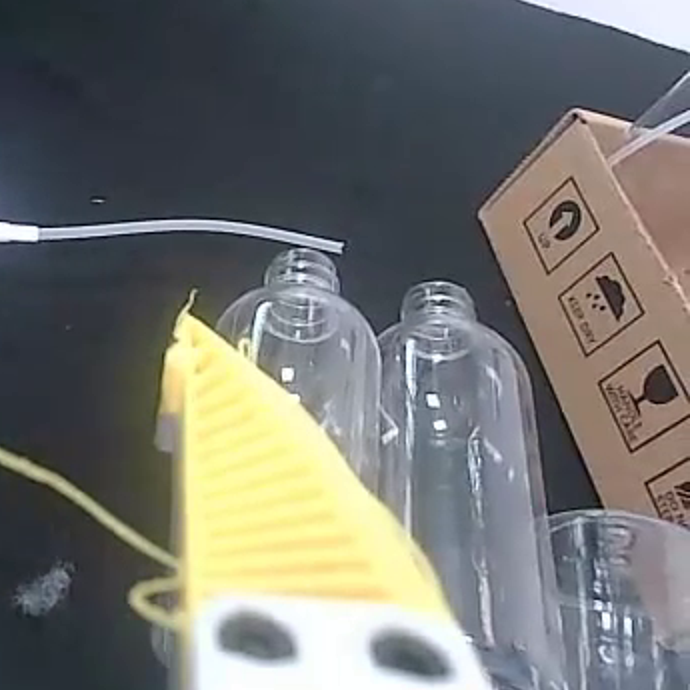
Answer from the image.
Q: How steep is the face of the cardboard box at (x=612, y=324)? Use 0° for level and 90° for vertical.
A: 88 degrees.
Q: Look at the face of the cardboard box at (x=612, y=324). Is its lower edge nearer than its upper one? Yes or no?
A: Yes.
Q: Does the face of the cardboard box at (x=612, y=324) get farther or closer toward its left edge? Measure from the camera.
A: Farther.
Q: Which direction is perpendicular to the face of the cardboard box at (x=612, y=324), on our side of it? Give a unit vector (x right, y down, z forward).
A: (-0.82, -0.14, -0.56)
